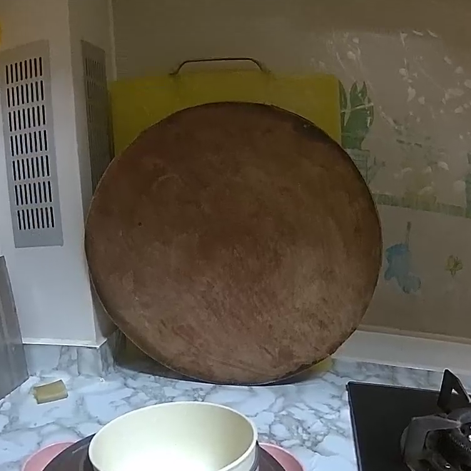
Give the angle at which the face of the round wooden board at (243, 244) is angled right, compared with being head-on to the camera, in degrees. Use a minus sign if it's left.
-2
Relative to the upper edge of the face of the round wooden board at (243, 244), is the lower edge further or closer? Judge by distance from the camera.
further
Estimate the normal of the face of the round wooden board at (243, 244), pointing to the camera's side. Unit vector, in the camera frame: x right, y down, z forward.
[-0.05, 0.19, -0.98]
